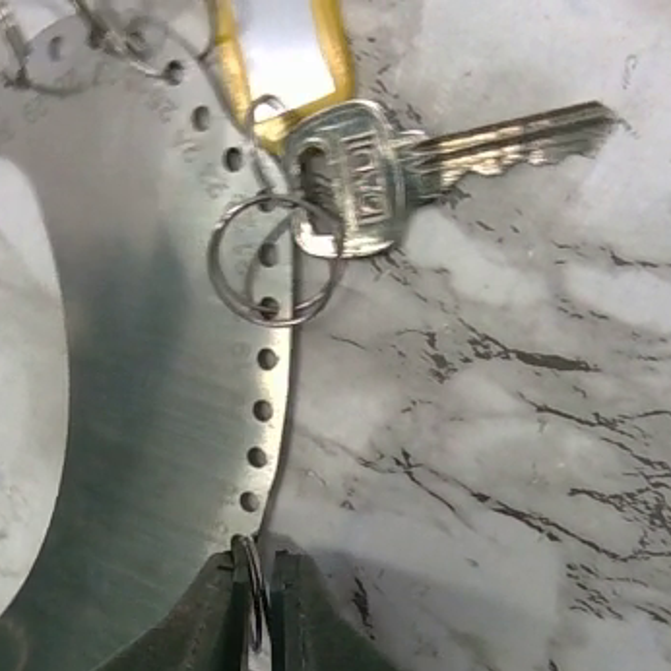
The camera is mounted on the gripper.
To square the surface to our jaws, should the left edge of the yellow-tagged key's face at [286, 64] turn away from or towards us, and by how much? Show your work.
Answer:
Normal (right, down, forward): [-0.33, 0.09, -0.94]
Line between the fingertips: [1.00, -0.01, 0.04]
Result: turn it towards us by 22°
